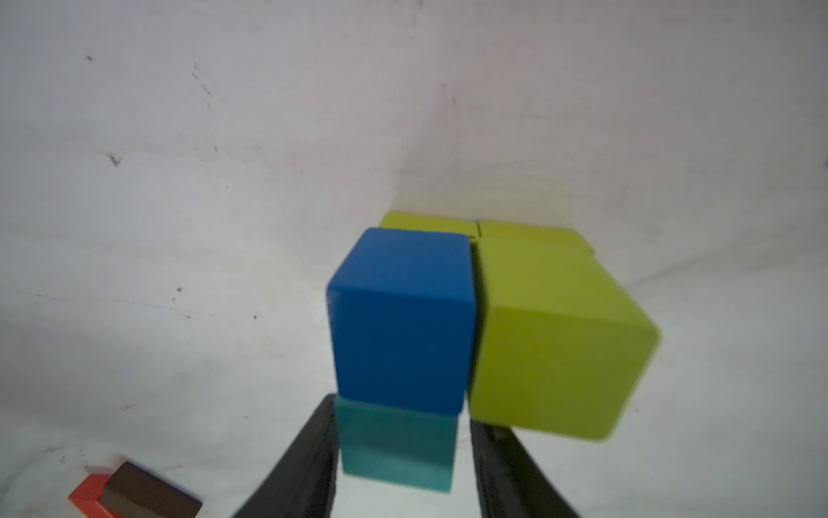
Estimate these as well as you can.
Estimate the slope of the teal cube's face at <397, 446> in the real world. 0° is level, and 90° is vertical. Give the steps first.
Normal (right, down, forward): [-0.11, 0.40, -0.91]
Up: [-0.13, 0.45, -0.88]
Result: 4°.
